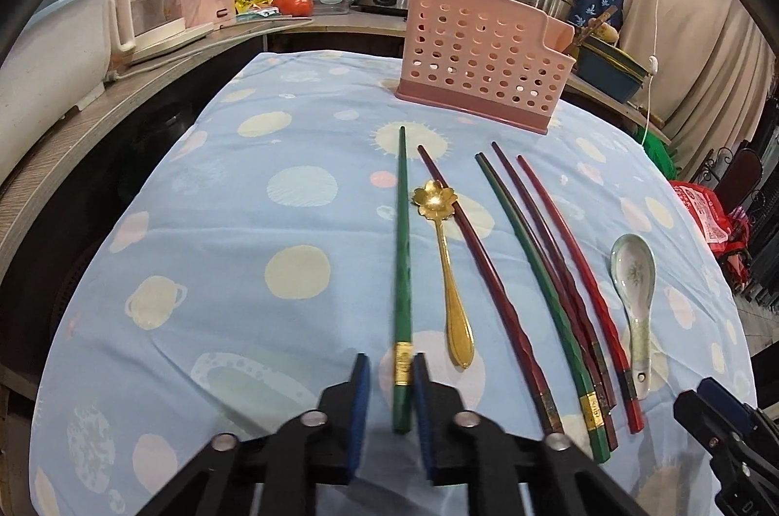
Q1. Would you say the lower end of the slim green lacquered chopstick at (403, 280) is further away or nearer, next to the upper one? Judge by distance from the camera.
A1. nearer

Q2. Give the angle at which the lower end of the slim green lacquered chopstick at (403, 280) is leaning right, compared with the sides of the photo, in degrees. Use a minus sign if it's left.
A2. 0

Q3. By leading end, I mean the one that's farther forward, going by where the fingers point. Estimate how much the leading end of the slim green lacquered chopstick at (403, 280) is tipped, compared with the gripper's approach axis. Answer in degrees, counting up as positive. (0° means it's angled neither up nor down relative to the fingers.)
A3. 41

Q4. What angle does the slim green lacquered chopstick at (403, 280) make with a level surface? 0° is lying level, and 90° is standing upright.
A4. 1°

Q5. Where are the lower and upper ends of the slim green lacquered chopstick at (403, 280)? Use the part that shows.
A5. (401, 434) and (401, 126)

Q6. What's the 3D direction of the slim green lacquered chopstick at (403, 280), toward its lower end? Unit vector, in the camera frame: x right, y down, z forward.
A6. (-0.03, 0.78, -0.62)

